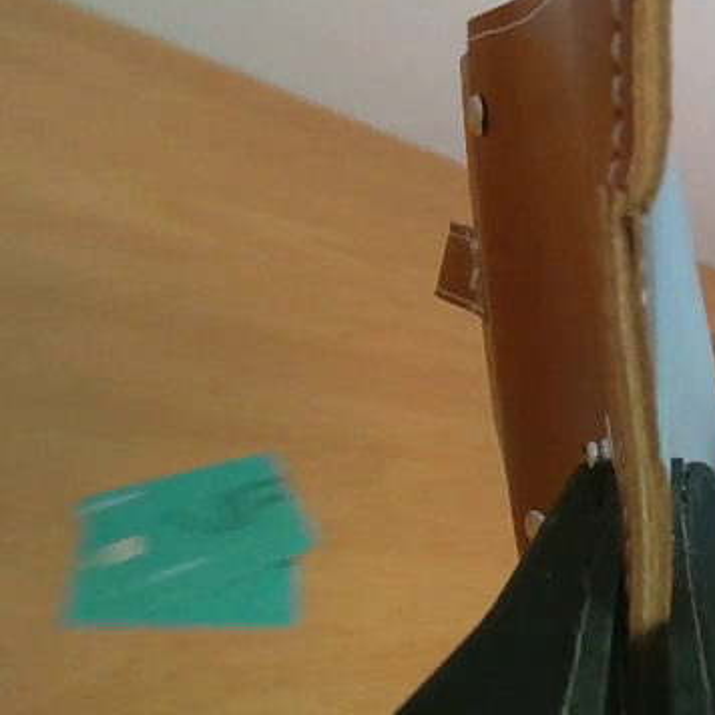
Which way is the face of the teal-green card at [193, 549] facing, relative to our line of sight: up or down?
up
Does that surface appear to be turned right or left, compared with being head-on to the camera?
right
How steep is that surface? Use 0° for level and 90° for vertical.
0°
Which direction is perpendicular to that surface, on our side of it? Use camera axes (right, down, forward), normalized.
(0.44, -0.62, -0.65)
